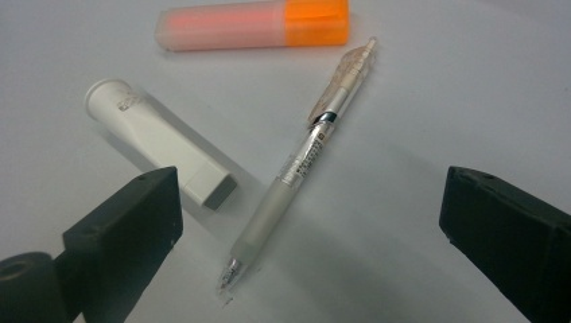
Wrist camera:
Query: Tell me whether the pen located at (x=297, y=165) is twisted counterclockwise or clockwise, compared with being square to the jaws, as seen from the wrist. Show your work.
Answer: Ends: upper (x=372, y=36); lower (x=221, y=293)
Axis, lower to upper (right, down, forward): (0.50, -0.84, 0.23)
Fingers: (-0.01, -0.31, 0.95)
Result: clockwise
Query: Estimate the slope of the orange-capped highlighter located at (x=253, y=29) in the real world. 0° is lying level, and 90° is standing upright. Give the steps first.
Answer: Ends: right (x=348, y=25); left (x=154, y=33)
Axis, left to right (right, down, forward): (0.99, 0.04, -0.17)
Up: (-0.14, -0.35, -0.92)
Result: 0°
